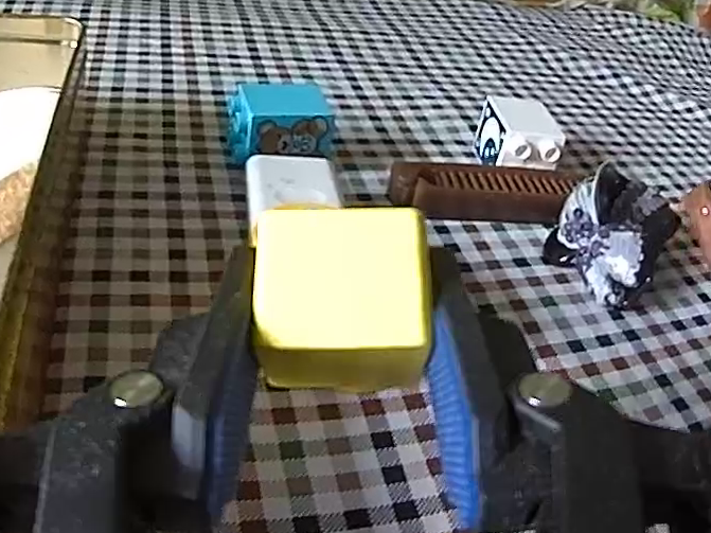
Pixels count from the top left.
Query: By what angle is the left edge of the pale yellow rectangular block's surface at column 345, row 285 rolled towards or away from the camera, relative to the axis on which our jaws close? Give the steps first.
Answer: Normal (right, down, forward): x=0.00, y=-0.41, z=-0.91
Line between the fingertips: x=1.00, y=0.00, z=0.04
Result: 2 degrees away
